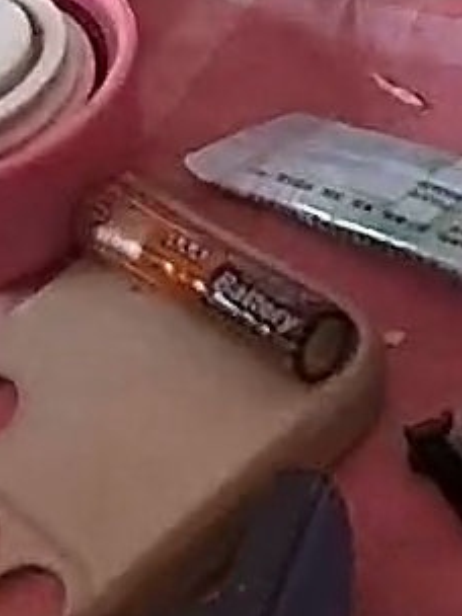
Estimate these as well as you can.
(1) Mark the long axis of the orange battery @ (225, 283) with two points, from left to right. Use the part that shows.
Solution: (95, 208) and (357, 357)
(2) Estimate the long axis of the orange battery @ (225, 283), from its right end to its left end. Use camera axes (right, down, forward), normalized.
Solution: x=-0.71, y=-0.40, z=0.58
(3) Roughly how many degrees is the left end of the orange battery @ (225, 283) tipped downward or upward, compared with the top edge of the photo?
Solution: Up by 30°
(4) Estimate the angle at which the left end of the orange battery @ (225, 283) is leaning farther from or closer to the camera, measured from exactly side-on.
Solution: Farther by 37°
